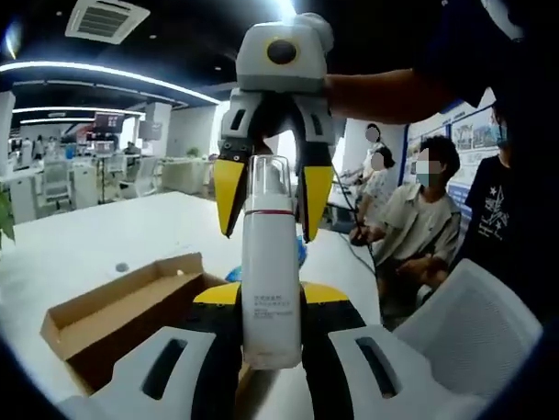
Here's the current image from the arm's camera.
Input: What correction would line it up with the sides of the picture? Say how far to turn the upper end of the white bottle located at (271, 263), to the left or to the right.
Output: Turn it to the right by 1°.
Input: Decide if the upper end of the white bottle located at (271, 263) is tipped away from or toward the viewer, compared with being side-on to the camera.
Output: Away from the viewer.
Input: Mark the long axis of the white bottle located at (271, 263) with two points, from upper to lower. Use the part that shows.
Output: (269, 155) and (272, 369)
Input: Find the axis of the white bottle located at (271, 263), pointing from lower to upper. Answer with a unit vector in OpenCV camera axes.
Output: (-0.03, -0.89, 0.45)
